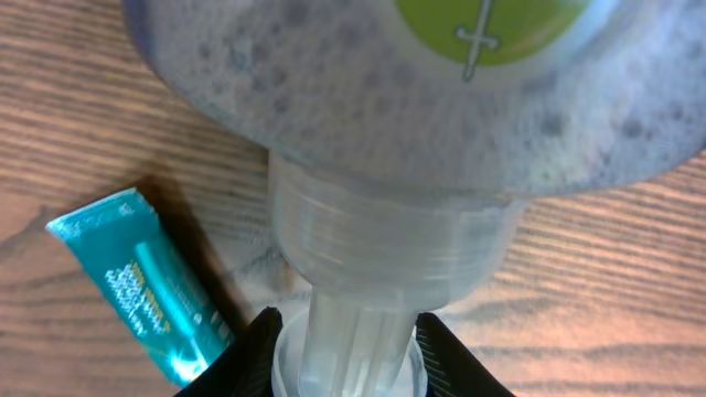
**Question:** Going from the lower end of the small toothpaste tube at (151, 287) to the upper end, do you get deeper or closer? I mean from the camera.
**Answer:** Closer

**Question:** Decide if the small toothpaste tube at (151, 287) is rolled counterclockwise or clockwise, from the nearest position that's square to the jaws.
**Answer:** Counterclockwise

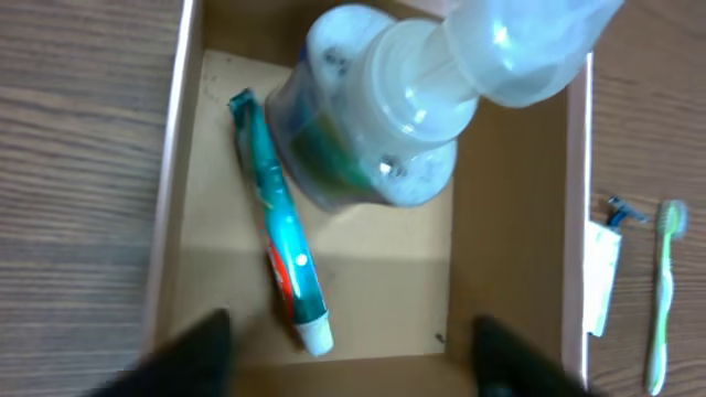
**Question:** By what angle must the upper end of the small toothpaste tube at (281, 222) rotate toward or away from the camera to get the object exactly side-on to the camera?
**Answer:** Turn it toward the camera by 3 degrees

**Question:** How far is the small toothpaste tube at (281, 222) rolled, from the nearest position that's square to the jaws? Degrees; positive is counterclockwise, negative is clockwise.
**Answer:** 20

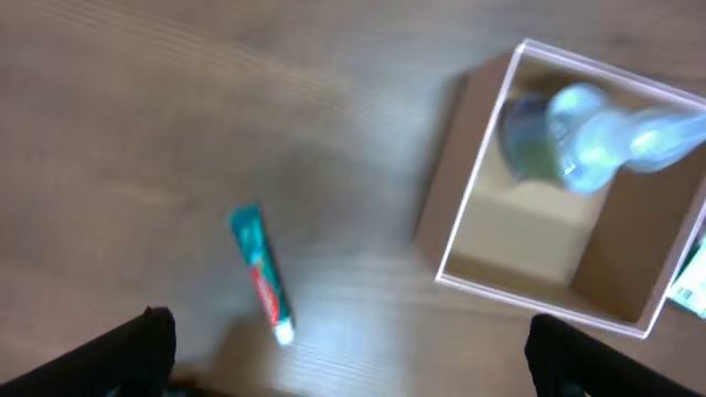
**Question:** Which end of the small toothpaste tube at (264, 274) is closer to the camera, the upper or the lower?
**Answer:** Upper

